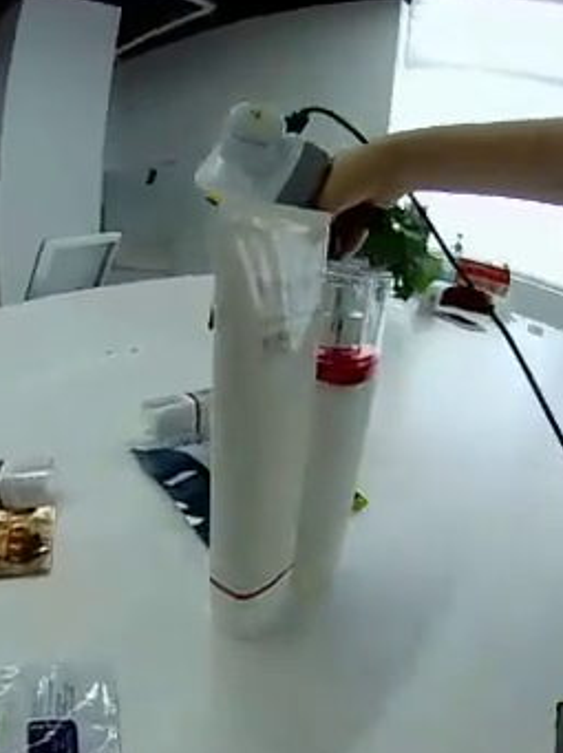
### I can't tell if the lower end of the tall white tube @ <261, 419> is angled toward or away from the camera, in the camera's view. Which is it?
away

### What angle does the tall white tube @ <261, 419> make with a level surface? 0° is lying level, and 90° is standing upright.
87 degrees

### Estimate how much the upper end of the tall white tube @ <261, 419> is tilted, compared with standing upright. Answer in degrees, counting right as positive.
-2

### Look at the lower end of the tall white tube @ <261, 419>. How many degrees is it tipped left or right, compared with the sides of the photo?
3 degrees left

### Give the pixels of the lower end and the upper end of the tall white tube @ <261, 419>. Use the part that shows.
<251, 637> and <274, 203>

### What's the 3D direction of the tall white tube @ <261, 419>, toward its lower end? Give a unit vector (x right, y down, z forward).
[-0.07, 0.95, 0.30]

